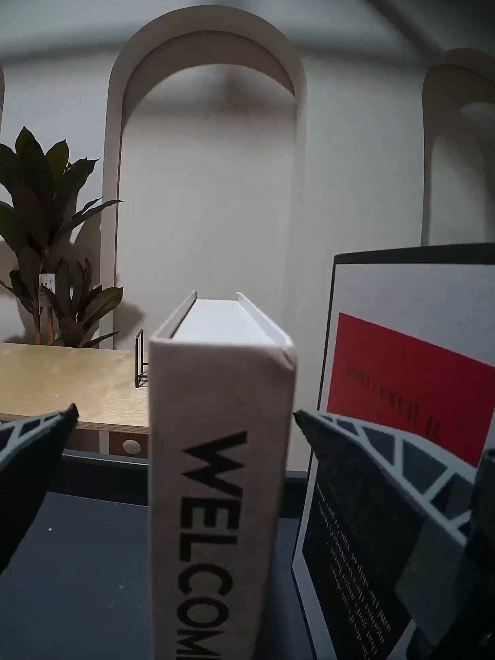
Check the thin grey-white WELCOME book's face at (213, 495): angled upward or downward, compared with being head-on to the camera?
Down.

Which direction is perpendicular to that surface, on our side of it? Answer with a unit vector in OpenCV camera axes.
(0.12, 0.18, -0.98)

